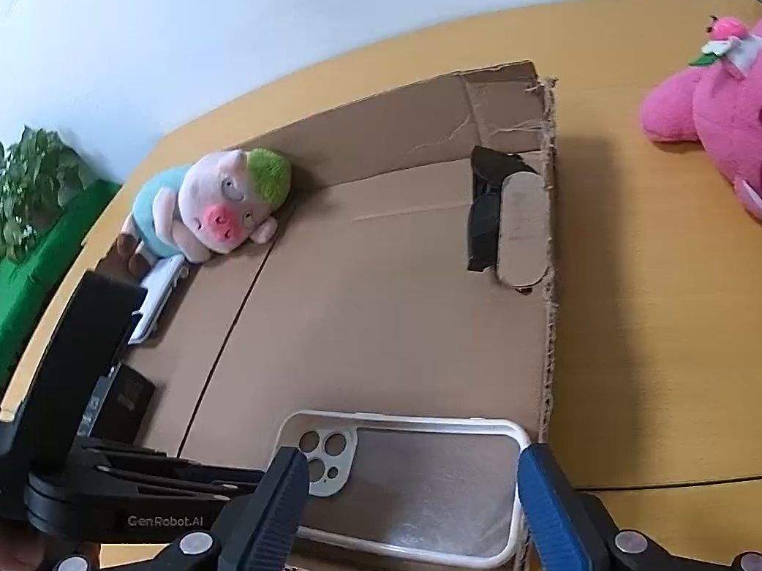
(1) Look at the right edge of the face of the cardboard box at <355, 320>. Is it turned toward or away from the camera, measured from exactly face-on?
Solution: Toward the camera
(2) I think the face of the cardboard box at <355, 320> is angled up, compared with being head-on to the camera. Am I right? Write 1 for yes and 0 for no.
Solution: 1
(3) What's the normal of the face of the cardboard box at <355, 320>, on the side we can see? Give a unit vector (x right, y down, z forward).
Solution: x=-0.40, y=-0.62, z=-0.68
